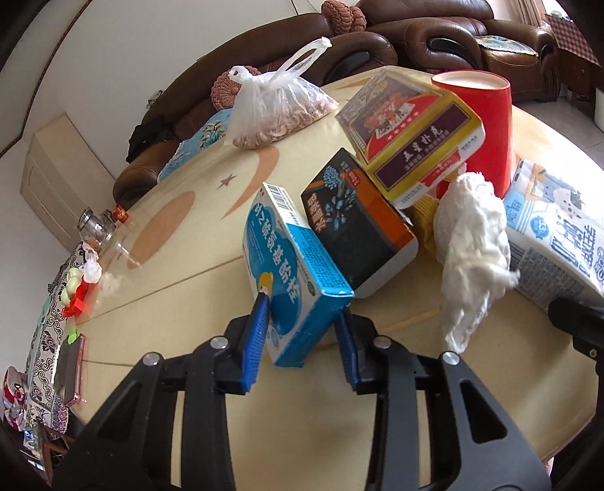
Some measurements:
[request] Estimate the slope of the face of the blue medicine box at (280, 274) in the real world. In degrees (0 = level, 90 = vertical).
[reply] 34°
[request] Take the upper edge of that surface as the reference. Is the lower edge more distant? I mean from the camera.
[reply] nope
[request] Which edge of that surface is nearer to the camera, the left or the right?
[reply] right
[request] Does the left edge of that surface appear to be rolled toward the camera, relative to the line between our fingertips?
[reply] nope
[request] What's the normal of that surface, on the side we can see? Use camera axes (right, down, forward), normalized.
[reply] (-0.80, -0.17, -0.58)
